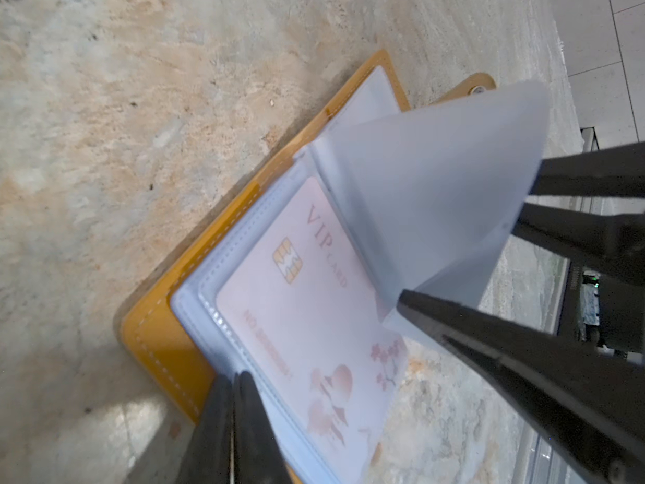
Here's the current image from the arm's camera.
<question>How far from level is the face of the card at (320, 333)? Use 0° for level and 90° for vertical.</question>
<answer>1°.</answer>
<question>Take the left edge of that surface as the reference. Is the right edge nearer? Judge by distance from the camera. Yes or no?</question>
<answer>No.</answer>
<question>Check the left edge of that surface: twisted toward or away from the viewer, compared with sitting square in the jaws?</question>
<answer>Toward the viewer.</answer>
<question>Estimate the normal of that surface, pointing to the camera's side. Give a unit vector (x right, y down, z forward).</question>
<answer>(0.77, -0.01, -0.64)</answer>
